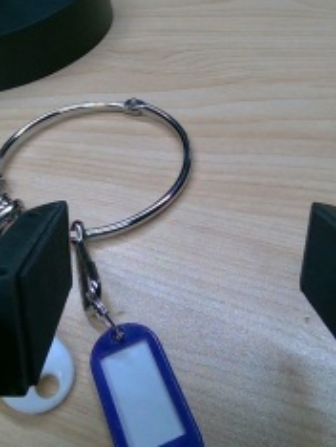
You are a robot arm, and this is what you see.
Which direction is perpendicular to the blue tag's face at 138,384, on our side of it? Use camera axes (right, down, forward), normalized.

[-0.09, -0.62, -0.78]

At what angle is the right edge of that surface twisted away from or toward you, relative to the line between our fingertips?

7° toward

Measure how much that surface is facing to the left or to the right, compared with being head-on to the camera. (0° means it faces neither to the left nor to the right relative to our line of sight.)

9° left

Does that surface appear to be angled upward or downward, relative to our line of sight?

up

